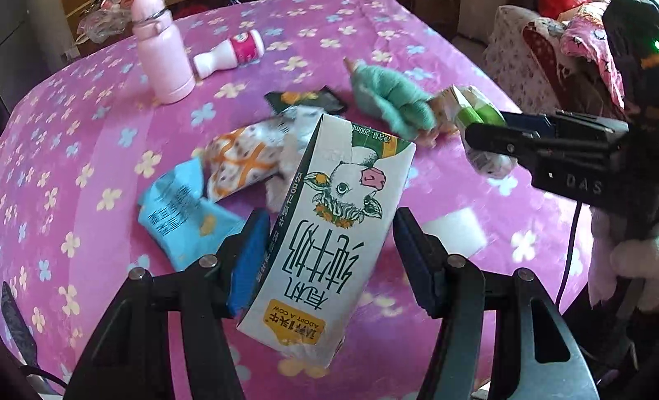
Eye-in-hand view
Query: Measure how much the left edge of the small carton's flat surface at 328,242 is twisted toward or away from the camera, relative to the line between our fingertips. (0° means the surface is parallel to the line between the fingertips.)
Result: away by 5 deg
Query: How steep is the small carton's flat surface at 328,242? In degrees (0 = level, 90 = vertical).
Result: 24 deg
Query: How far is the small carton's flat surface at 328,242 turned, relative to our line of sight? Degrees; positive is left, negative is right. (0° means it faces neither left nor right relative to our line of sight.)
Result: 4
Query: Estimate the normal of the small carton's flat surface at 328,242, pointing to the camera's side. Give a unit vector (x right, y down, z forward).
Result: (-0.07, -0.09, -0.99)
